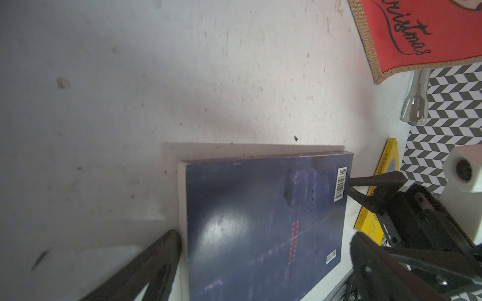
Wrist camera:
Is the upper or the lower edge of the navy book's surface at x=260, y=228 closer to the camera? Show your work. Normal (right, down, forward): (0.58, 0.12, -0.81)
Result: upper
